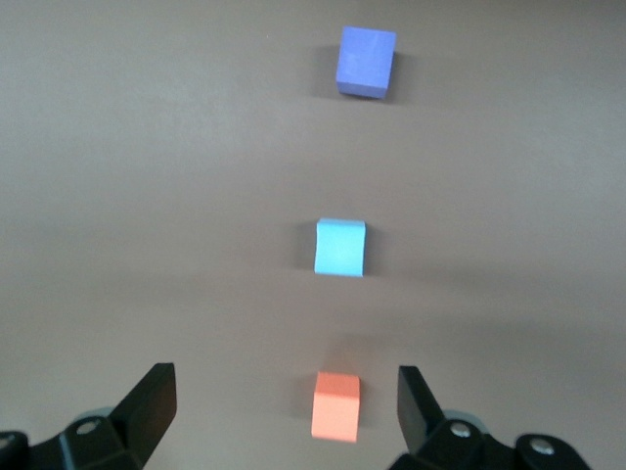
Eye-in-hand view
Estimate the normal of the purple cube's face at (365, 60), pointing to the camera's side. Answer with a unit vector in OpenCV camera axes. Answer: (-0.08, 0.20, -0.98)
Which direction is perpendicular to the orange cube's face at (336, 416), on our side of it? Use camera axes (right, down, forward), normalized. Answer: (-0.10, 0.13, -0.99)
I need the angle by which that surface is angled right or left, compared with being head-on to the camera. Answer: 3° left
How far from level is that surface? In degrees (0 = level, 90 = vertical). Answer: 2°
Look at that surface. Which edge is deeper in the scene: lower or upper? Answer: lower
